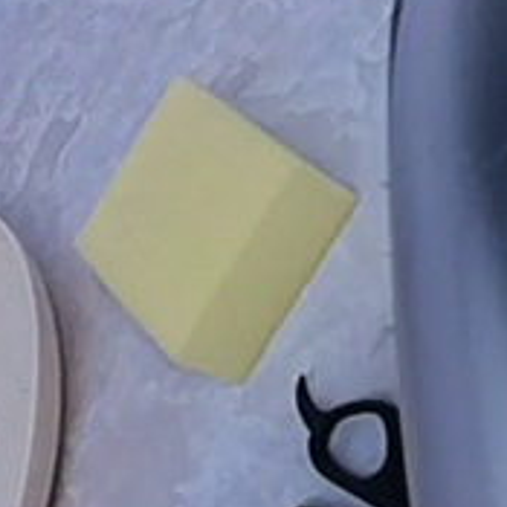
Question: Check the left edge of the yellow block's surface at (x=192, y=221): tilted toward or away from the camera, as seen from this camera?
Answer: away

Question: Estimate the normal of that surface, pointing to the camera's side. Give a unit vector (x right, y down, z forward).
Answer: x=-0.65, y=-0.35, z=-0.67

